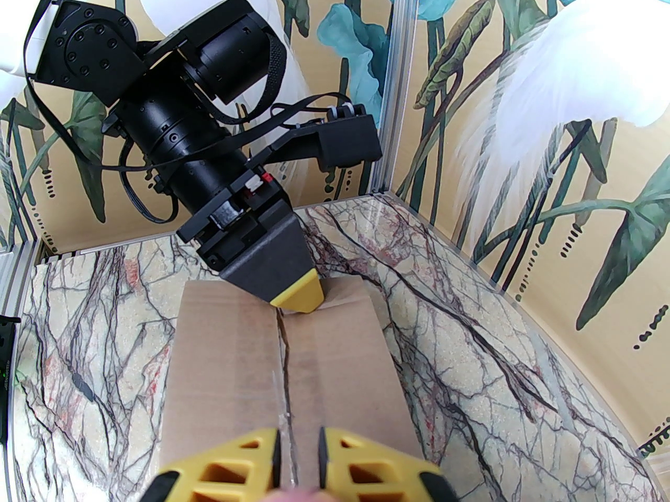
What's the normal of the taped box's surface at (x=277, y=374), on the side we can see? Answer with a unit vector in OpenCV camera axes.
[0.12, -0.79, -0.61]
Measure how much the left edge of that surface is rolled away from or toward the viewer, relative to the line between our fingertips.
4° toward
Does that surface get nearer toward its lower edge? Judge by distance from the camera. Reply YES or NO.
YES
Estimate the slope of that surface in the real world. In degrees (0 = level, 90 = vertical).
0°
